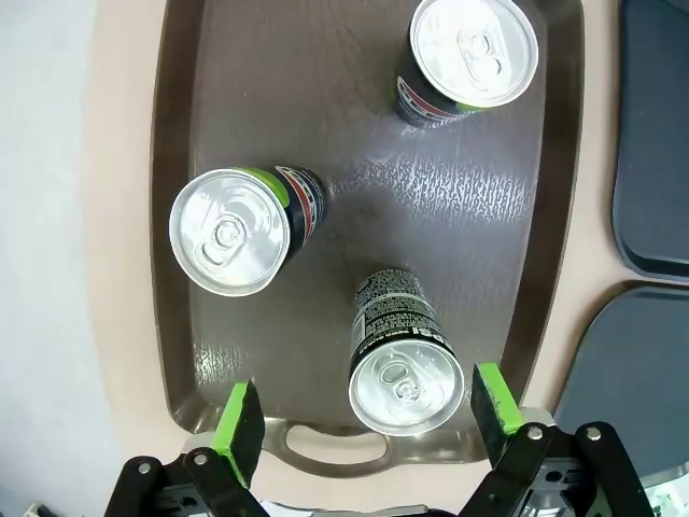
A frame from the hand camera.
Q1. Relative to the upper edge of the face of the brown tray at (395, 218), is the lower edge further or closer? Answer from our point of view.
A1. further

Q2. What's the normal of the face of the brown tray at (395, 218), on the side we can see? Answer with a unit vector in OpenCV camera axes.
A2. (-0.05, 0.26, -0.96)

